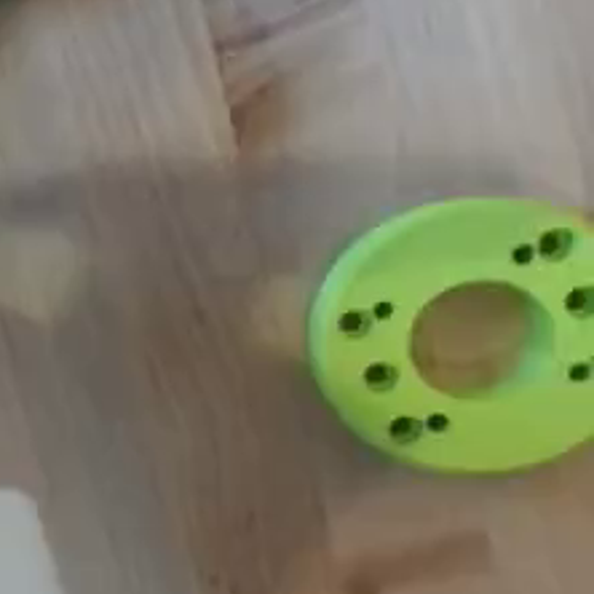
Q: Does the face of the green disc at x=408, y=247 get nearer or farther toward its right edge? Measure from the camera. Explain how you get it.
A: Normal (right, down, forward): (0.19, 0.03, -0.98)
Result: Farther.
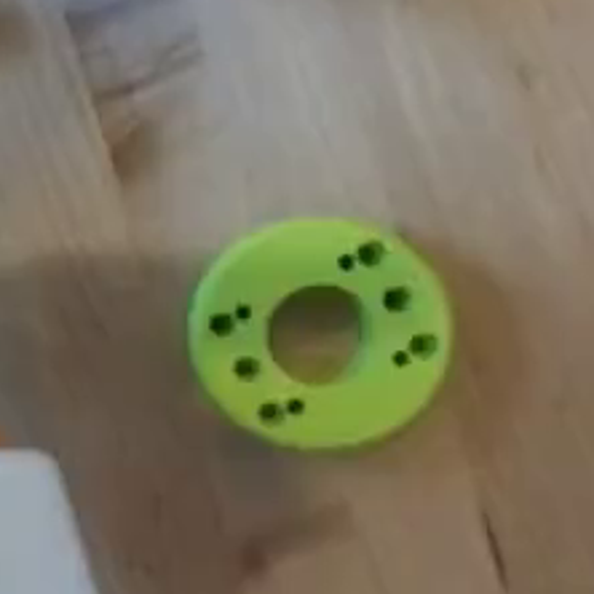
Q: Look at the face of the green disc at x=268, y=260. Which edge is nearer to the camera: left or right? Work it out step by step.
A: Normal (right, down, forward): (0.23, -0.03, -0.97)
Result: The left edge.
